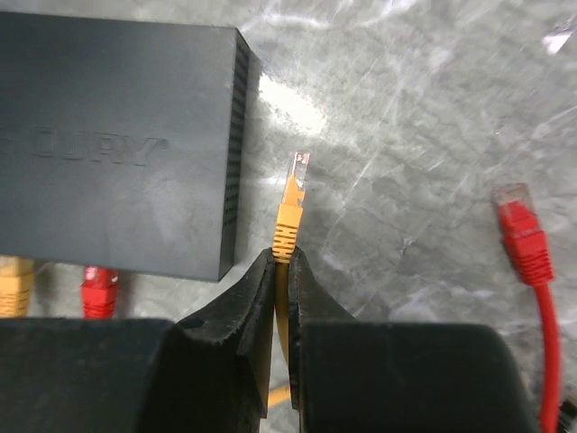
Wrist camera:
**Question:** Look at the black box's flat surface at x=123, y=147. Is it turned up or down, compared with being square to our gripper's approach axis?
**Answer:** up

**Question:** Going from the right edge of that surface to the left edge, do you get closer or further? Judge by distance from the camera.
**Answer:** further

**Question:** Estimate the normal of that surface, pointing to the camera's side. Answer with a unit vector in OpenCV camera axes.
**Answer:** [-0.10, 0.14, -0.98]

